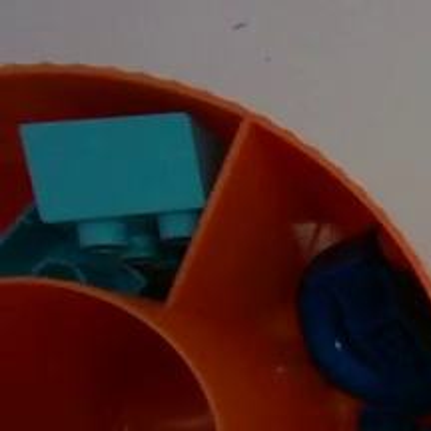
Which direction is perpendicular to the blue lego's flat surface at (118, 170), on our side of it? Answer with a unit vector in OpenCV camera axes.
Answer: [-0.33, -0.14, -0.93]
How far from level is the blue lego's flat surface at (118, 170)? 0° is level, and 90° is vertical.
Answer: 2 deg.
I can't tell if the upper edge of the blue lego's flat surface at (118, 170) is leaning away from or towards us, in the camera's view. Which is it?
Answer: Away.
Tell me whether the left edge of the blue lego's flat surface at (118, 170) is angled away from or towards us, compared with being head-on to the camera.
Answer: Away.
